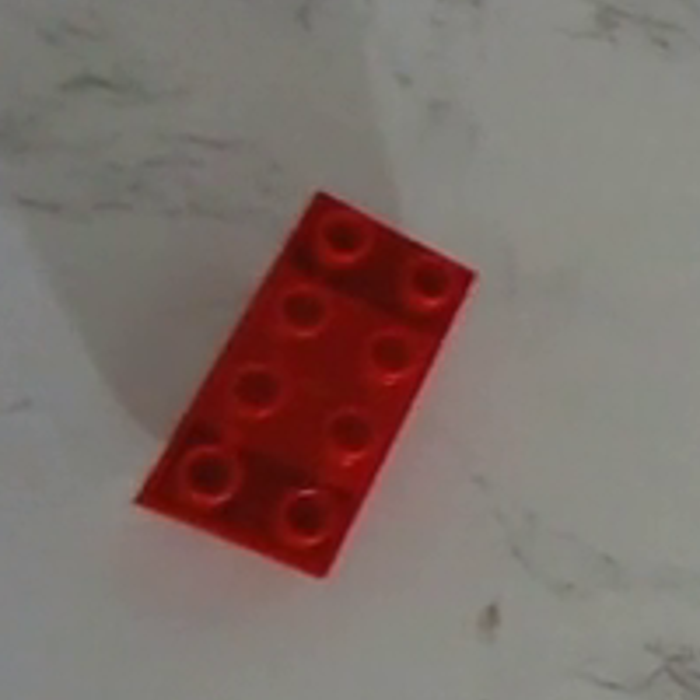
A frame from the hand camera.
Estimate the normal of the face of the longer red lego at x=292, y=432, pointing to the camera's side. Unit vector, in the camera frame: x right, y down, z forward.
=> [0.18, -0.26, -0.95]
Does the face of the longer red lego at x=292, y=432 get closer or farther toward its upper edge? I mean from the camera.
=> farther
